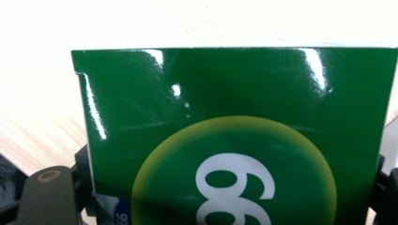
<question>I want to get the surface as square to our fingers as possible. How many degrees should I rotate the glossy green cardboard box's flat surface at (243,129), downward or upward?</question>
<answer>turn it 6° down</answer>
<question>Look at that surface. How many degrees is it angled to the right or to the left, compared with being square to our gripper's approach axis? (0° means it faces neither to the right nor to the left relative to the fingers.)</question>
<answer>2° left</answer>
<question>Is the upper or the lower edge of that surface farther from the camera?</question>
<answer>lower</answer>
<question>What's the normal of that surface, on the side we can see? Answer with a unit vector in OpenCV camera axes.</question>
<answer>(-0.03, 0.20, -0.98)</answer>
